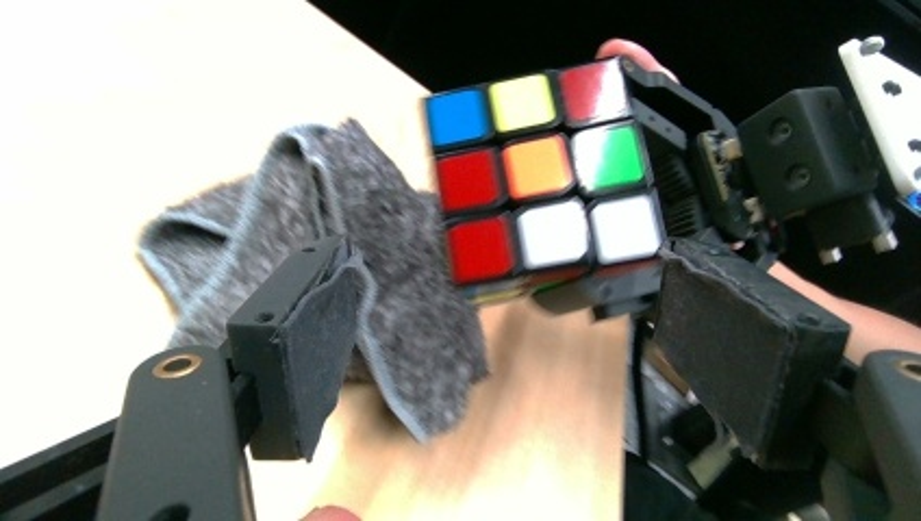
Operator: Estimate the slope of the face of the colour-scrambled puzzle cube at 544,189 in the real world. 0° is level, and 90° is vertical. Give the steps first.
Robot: Normal (right, down, forward): x=-0.02, y=-0.16, z=-0.99
Up: x=0.50, y=-0.66, z=-0.56
Result: 50 degrees
